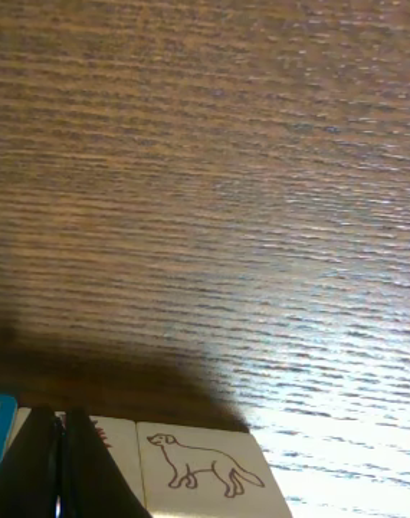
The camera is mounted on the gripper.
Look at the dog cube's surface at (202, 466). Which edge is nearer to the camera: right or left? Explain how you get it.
Normal (right, down, forward): x=0.18, y=-0.95, z=-0.26
Result: The left edge.
